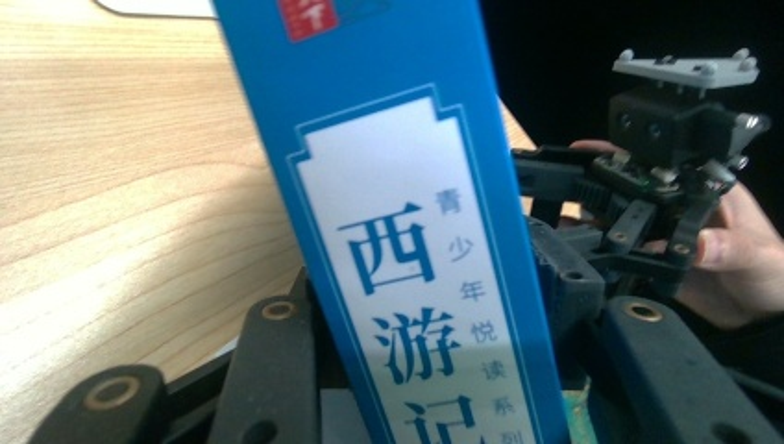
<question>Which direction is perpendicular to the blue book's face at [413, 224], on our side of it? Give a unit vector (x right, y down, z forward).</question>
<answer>(-0.09, 0.30, -0.95)</answer>
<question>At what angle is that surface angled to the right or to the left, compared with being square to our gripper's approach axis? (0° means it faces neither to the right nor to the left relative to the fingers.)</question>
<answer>5 degrees left</answer>
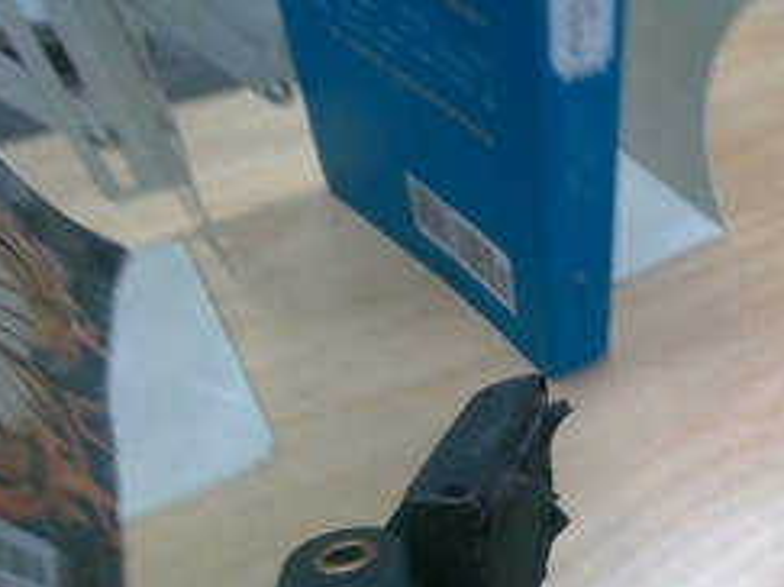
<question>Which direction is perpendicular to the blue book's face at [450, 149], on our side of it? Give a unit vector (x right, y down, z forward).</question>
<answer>(-0.85, 0.44, -0.29)</answer>
